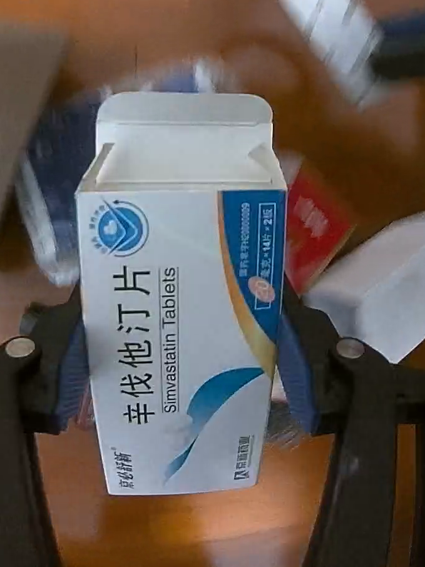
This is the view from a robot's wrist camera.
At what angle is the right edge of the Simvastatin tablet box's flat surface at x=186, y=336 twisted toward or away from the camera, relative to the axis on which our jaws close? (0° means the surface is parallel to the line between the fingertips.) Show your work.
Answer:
Normal (right, down, forward): [0.16, 0.30, -0.94]
Line between the fingertips: [0.99, -0.01, 0.10]
Result: away from the camera by 3°
